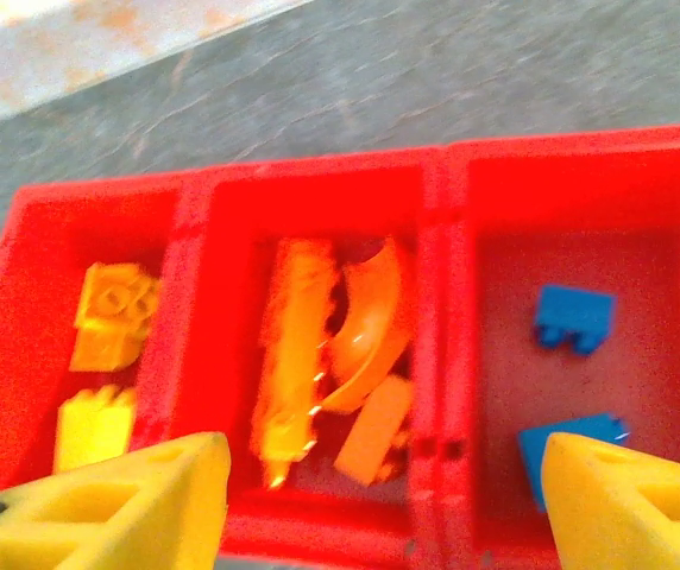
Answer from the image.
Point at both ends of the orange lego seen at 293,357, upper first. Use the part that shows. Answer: 311,238 and 273,487
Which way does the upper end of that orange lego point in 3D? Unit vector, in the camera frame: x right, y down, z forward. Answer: (0.12, -0.94, 0.32)
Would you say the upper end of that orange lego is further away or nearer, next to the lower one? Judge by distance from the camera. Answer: Further away
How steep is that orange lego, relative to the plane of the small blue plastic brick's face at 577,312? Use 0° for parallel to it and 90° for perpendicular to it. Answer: 4 deg
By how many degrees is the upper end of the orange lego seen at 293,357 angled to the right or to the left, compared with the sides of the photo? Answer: 9 deg right
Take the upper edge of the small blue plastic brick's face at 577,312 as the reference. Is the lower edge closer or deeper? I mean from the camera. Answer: Closer
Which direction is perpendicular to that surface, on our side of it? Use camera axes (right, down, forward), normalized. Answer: (-0.35, -0.27, -0.90)
